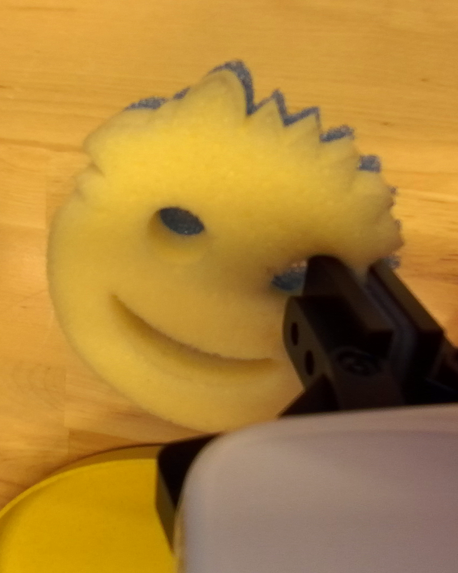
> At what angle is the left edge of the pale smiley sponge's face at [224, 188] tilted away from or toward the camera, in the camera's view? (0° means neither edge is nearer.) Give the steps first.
Normal (right, down, forward): x=-0.07, y=0.50, z=-0.86
Result: Away from the camera by 4°
